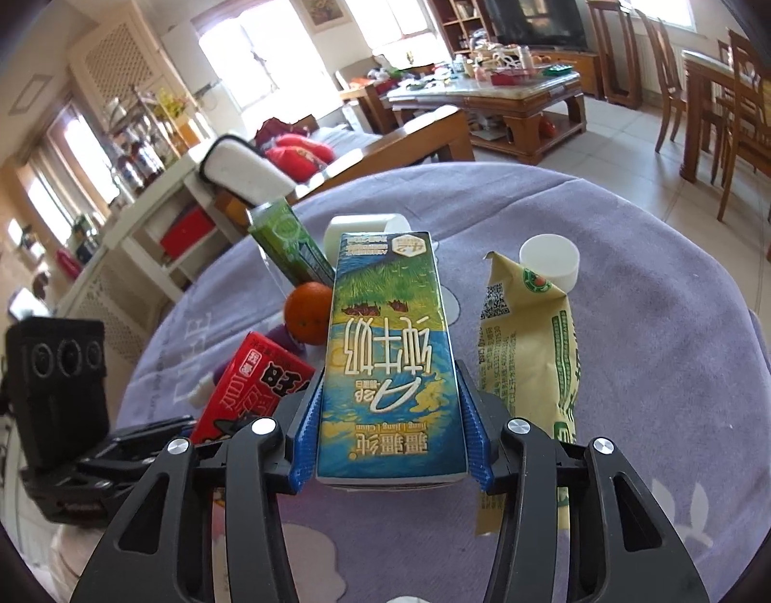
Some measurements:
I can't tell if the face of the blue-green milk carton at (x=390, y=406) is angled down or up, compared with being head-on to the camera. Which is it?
Up.
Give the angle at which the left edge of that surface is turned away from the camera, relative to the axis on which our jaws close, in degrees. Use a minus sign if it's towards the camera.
2
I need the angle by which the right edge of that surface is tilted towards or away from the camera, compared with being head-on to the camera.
1° towards.
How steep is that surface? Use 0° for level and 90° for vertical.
21°.
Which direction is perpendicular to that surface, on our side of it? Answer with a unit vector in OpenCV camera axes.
x=-0.02, y=-0.59, z=-0.80
